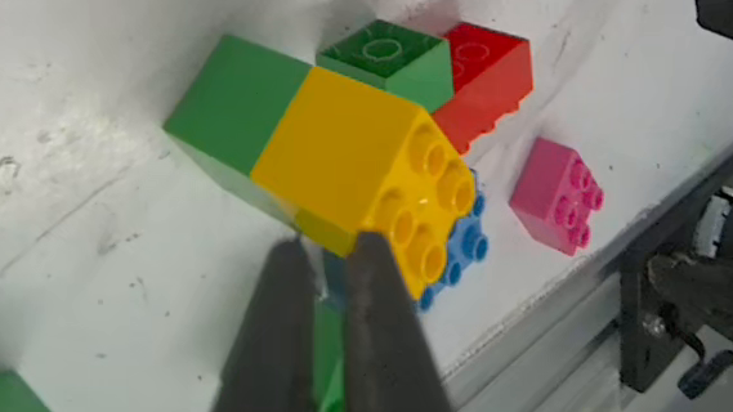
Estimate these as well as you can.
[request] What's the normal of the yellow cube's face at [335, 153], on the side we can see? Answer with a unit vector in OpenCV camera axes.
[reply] [-0.42, -0.45, -0.79]
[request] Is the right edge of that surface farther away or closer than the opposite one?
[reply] Closer.
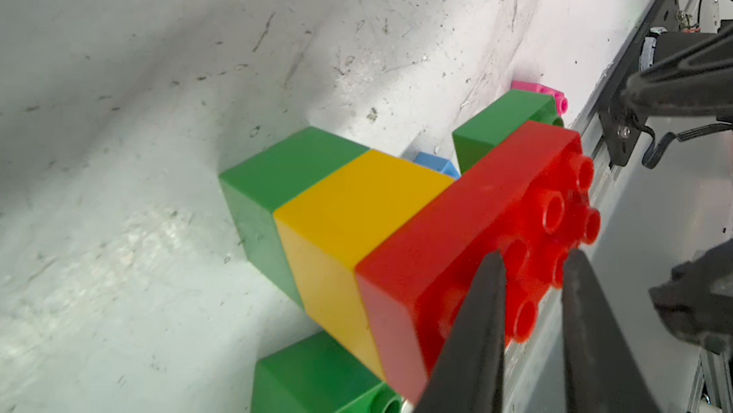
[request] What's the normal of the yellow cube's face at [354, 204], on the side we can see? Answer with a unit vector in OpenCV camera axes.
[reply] [-0.28, -0.80, -0.54]
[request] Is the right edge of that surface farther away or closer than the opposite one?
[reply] Closer.
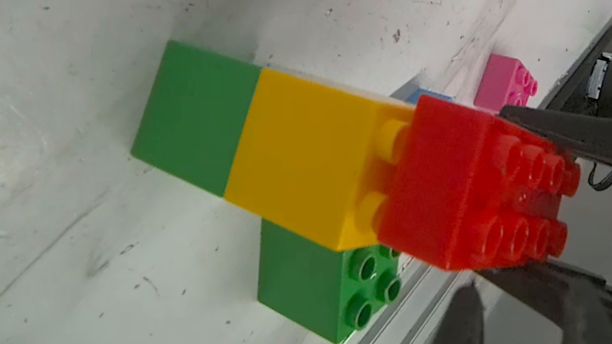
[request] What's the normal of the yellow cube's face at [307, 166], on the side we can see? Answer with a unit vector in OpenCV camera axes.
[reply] [-0.64, -0.02, -0.77]
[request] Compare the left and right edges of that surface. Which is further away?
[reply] Left.
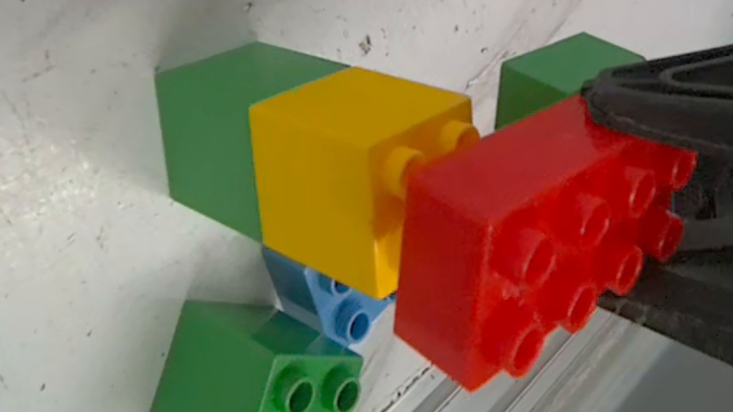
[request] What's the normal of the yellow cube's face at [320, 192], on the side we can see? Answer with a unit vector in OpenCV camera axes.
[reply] [-0.71, 0.36, -0.61]
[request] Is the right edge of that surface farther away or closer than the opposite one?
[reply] Closer.
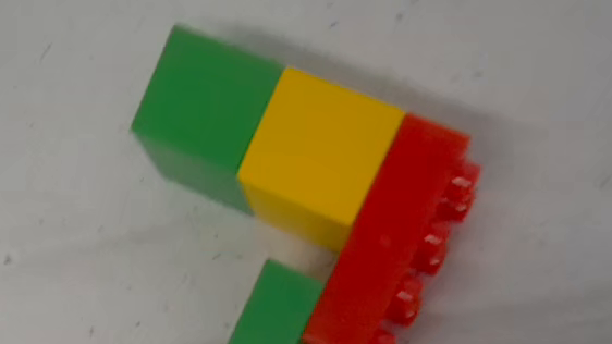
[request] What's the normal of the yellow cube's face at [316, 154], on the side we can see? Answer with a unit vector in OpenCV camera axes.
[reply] [-0.14, -0.43, -0.89]
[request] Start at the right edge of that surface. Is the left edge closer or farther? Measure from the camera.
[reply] Farther.
